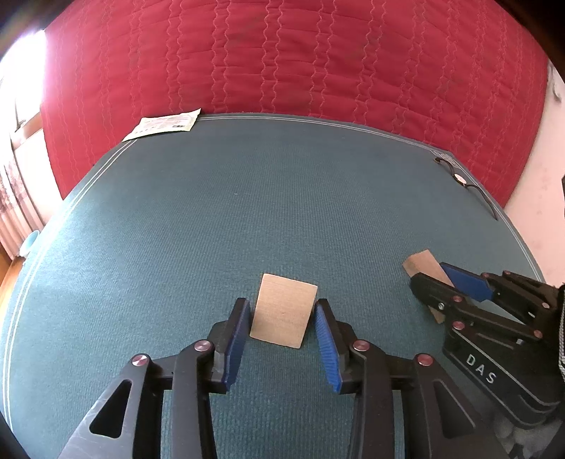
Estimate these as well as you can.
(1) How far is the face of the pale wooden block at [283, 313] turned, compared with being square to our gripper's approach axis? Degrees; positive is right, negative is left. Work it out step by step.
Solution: Normal (right, down, forward): (-0.11, -0.10, -0.99)
Fingers: (-0.01, -0.18, 0.98)
Result: -7
